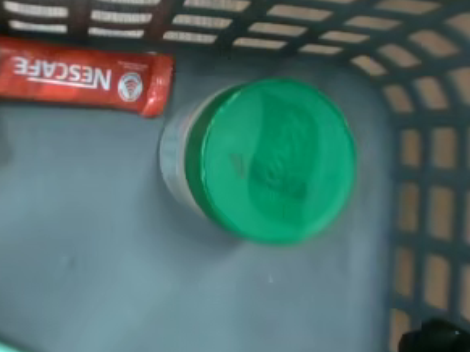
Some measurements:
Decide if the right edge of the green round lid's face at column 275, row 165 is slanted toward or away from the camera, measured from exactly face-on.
away from the camera

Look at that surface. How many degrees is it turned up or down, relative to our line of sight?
3° down

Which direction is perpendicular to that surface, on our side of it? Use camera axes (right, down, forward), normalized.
x=0.31, y=0.06, z=-0.95

